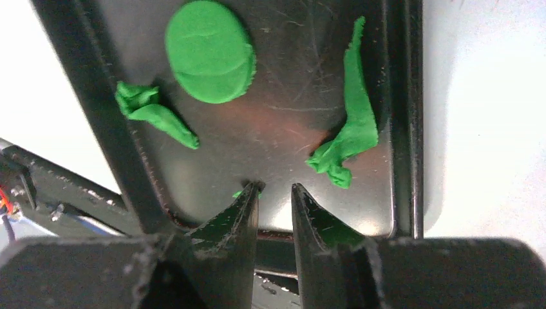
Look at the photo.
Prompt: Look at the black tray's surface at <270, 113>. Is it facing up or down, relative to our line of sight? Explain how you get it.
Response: Normal (right, down, forward): [-0.38, 0.42, -0.82]
Result: Down.

